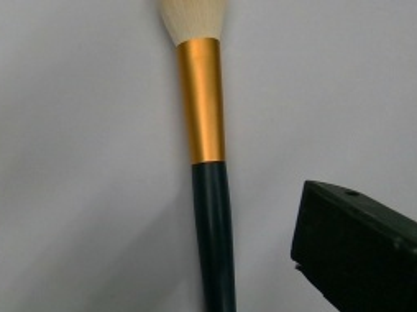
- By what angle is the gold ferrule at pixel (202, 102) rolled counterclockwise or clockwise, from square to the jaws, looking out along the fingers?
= 5° counterclockwise.
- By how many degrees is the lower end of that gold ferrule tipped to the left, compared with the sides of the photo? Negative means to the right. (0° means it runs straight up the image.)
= -6
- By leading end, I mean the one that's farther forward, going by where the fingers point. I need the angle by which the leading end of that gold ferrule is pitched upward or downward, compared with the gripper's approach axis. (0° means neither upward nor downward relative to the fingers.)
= 69° upward.
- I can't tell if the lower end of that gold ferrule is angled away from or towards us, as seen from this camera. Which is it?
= Towards us.
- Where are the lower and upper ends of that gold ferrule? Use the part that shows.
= (208, 162) and (196, 39)
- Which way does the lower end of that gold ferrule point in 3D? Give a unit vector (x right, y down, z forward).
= x=0.10, y=0.98, z=-0.14
